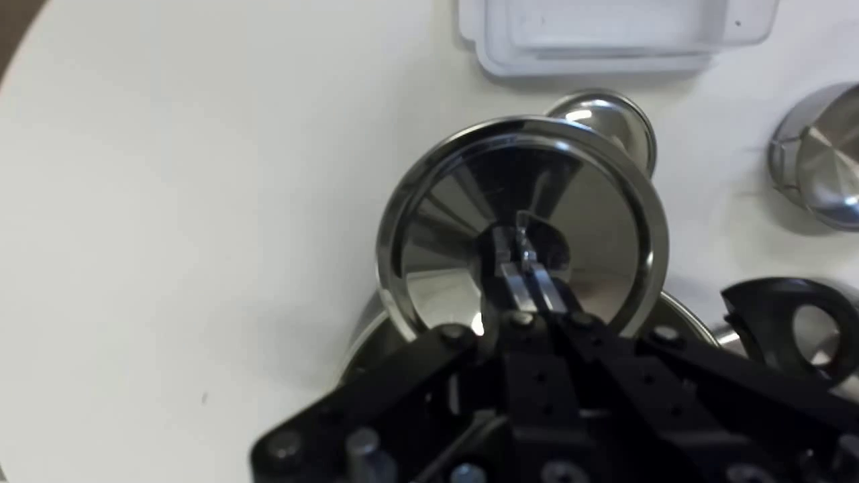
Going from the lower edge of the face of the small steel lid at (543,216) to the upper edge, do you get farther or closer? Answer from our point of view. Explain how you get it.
Normal (right, down, forward): (-0.18, 0.24, -0.95)
Result: closer
